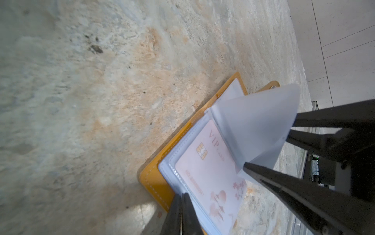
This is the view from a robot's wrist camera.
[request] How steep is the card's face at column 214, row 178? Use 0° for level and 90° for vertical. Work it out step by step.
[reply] Normal (right, down, forward): [0.63, -0.15, -0.77]
Up: [0.63, -0.15, -0.76]
Result: 1 degree.
